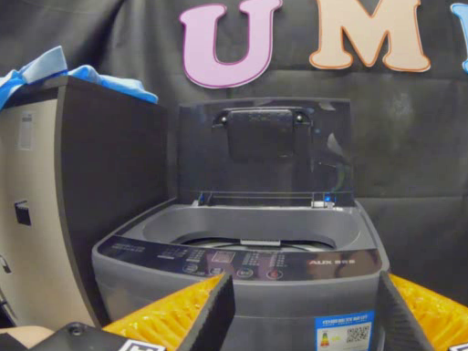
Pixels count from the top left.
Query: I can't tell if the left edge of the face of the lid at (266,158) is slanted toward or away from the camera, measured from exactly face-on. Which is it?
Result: Away from the camera
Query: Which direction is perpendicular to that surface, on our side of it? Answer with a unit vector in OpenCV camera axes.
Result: x=-0.26, y=0.07, z=-0.96
